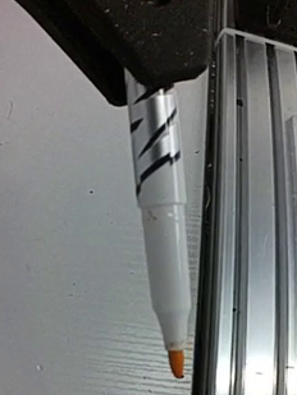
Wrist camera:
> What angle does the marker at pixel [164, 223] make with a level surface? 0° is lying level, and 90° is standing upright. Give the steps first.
Ends: upper [149, 69]; lower [179, 377]
Axis, lower to upper (right, down, forward): [-0.10, -0.99, 0.04]
Up: [0.17, -0.45, -0.88]
Result: 23 deg
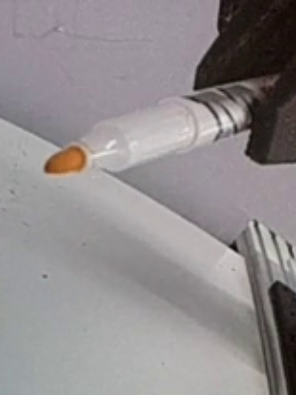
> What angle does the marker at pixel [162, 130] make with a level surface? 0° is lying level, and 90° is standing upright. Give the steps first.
Ends: right [280, 94]; left [45, 170]
Axis, left to right (right, down, forward): [0.60, -0.27, 0.75]
Up: [0.55, -0.73, -0.40]
Result: 13 deg
